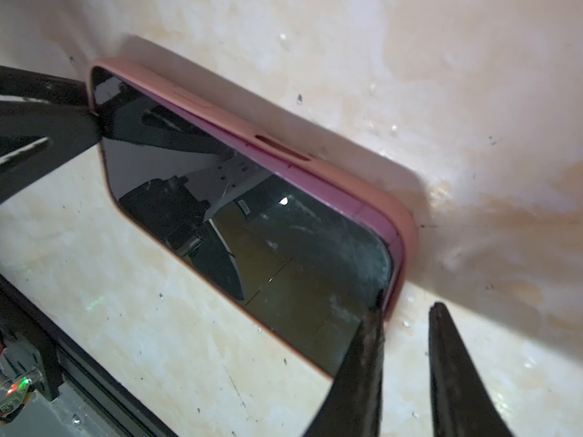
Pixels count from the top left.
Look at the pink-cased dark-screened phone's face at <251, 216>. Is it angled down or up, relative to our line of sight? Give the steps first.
Normal (right, down, forward): x=-0.65, y=0.45, z=-0.61
Result: Down.

